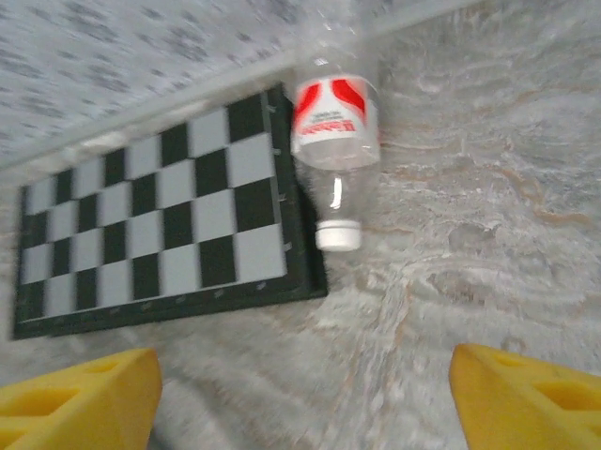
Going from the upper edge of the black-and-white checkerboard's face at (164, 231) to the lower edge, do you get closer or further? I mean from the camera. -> closer
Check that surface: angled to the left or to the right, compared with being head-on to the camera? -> left
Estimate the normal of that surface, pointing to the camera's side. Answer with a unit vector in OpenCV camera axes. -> (-0.41, -0.18, -0.90)
